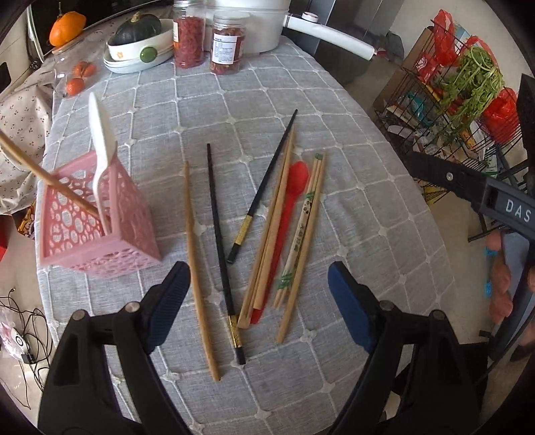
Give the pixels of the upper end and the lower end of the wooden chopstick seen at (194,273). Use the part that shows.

(186,161) and (216,381)

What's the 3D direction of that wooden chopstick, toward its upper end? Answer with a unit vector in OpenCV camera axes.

[-0.21, -0.92, 0.33]

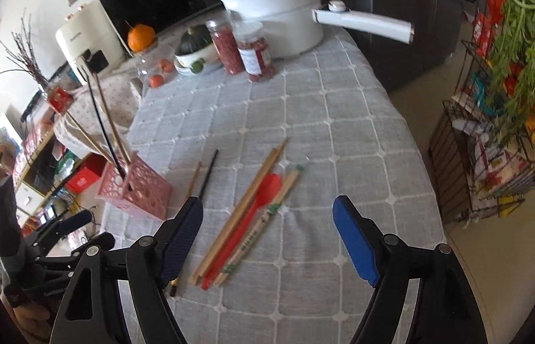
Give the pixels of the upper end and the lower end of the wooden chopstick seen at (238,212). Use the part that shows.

(284,138) and (192,284)

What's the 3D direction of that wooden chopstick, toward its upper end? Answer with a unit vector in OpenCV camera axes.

[0.49, -0.81, 0.33]

